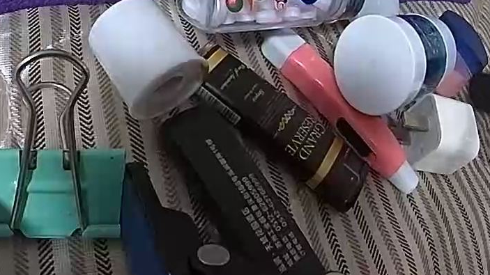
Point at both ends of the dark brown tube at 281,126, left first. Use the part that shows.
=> 197,59 and 360,196
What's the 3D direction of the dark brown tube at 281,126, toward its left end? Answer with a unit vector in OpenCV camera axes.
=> x=-0.77, y=-0.63, z=0.01
